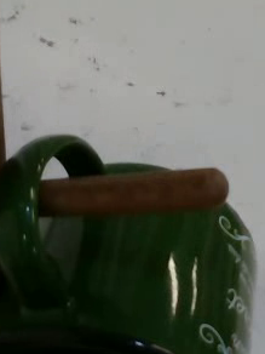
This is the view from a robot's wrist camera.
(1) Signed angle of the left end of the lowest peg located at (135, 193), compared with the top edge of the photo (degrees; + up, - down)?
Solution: -5
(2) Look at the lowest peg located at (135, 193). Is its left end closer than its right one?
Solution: Nope
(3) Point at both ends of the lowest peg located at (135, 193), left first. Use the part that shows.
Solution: (39, 202) and (228, 185)
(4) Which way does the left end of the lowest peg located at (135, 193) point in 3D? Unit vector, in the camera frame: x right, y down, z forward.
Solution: [-0.86, 0.09, 0.51]
